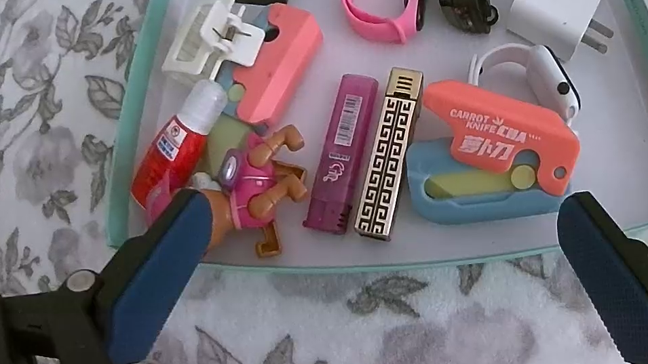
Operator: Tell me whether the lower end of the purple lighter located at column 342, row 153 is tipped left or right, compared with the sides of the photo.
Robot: Left
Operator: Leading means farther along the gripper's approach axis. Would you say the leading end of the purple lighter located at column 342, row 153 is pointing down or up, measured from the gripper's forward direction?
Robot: Up
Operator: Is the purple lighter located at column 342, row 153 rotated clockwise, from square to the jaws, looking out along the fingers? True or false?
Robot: True
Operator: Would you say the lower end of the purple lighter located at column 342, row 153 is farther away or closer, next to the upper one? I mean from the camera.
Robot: Closer
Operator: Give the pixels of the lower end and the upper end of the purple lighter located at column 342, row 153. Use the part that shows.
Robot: column 323, row 231 and column 361, row 75
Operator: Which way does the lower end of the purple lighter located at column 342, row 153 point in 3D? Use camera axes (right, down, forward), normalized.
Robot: [-0.24, 0.95, -0.17]
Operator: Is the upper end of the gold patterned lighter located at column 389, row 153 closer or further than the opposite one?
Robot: Further
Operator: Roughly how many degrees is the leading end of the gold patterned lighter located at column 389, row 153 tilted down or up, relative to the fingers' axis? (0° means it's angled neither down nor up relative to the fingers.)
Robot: 49 degrees up
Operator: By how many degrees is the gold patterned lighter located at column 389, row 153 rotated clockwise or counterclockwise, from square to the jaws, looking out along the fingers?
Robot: 18 degrees clockwise
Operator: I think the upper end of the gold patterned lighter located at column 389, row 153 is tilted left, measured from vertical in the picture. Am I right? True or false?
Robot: False
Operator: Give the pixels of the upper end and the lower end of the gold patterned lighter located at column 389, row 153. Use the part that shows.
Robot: column 410, row 69 and column 367, row 237
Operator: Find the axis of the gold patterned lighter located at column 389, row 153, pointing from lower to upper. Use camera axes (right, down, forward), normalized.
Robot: [0.28, -0.95, 0.15]
